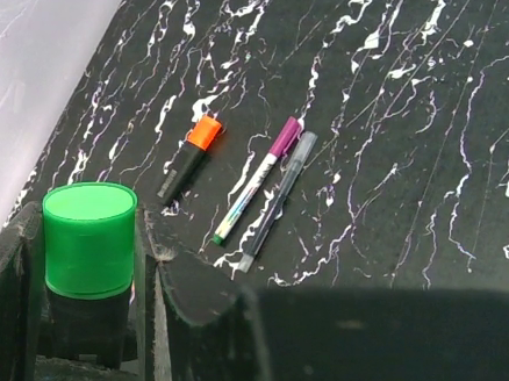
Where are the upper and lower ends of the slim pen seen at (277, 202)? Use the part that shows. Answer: (312, 132) and (243, 271)
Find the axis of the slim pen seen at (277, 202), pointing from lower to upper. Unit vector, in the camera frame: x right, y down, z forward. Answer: (0.44, -0.88, 0.18)
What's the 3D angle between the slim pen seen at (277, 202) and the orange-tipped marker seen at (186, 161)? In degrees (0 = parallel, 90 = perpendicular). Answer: 11°
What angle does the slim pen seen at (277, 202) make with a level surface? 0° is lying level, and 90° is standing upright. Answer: 1°
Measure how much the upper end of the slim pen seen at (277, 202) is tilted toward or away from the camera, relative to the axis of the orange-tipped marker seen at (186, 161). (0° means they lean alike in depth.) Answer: 10° away
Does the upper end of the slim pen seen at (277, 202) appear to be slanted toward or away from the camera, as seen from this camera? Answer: Away
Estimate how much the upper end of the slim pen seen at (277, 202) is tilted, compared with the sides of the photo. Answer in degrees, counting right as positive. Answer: 26
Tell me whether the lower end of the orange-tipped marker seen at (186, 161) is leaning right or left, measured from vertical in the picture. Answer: Left
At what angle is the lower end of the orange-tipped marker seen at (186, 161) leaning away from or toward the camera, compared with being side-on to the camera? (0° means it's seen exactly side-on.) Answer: 1° away
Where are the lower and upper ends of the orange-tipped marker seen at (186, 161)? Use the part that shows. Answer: (161, 204) and (213, 118)
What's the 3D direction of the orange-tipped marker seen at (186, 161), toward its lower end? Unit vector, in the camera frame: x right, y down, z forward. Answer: (-0.52, 0.85, 0.00)
